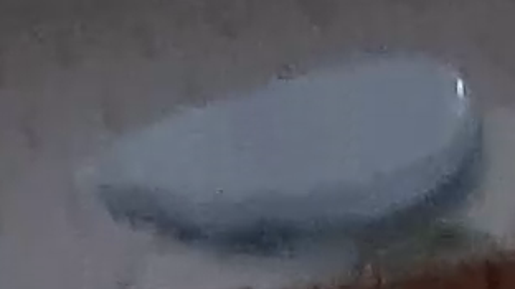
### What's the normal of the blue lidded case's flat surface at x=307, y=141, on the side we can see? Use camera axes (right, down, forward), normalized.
(-0.39, -0.70, -0.59)

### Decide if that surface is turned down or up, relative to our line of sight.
Up

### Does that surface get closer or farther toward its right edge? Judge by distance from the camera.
Closer

